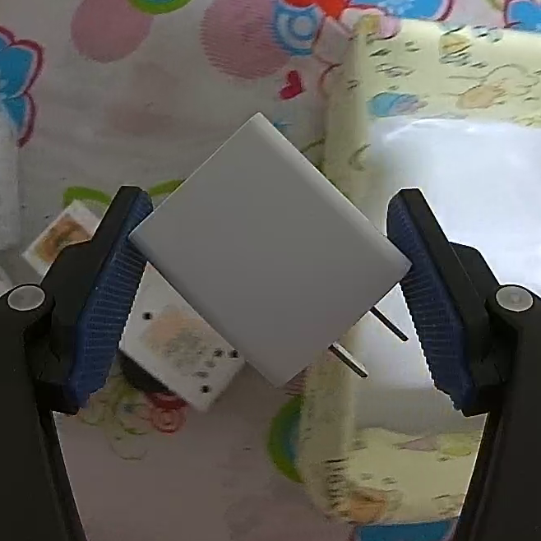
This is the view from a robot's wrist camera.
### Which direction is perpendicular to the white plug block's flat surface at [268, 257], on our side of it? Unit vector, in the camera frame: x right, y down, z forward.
x=-0.07, y=0.15, z=-0.99

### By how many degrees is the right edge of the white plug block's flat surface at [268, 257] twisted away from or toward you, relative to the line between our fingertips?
4° toward

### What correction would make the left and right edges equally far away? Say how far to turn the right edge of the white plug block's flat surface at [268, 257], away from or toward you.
turn it 4° away from me

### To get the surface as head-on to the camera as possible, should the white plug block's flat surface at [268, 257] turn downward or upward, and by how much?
turn it 7° up

